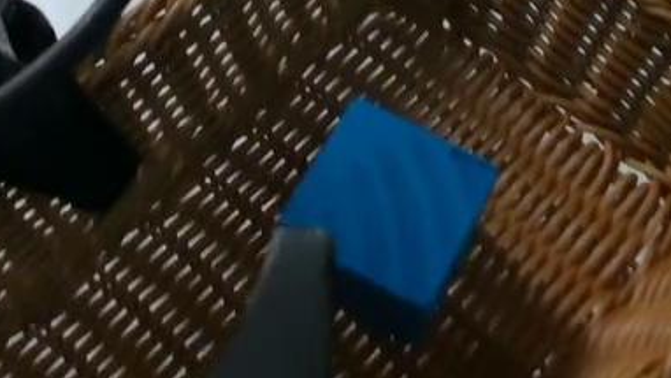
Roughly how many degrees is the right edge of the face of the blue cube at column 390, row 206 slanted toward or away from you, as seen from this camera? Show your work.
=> Normal (right, down, forward): (0.02, -0.41, -0.91)
Result: 4 degrees away.
